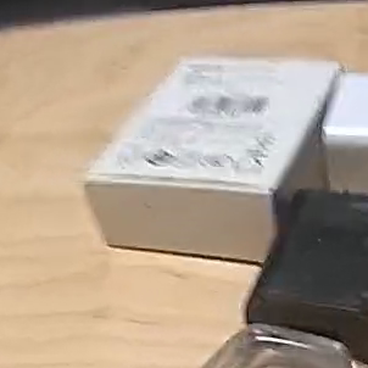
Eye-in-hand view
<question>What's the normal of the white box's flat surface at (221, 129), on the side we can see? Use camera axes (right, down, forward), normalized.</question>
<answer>x=-0.20, y=-0.82, z=-0.53</answer>
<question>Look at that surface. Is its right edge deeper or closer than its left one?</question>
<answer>Closer.</answer>
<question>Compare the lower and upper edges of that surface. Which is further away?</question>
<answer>The upper edge.</answer>
